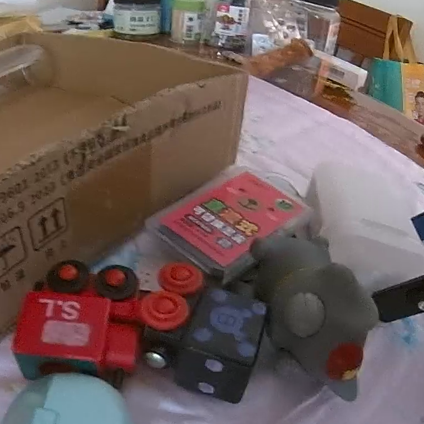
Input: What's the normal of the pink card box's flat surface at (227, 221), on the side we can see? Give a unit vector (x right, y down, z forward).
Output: (0.14, -0.77, -0.62)
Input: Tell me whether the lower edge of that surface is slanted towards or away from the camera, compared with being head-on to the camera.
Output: towards
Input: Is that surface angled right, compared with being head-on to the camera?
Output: yes
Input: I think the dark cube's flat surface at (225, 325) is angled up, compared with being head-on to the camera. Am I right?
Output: yes
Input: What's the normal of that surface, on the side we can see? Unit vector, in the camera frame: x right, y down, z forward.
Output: (0.09, -0.83, -0.55)
